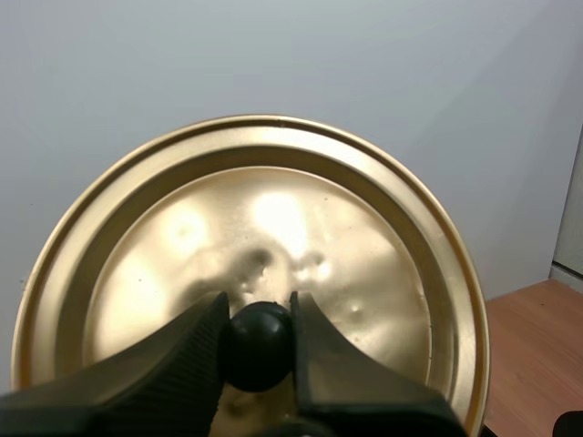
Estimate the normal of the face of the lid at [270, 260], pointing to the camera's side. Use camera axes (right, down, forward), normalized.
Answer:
[0.04, -0.21, -0.98]
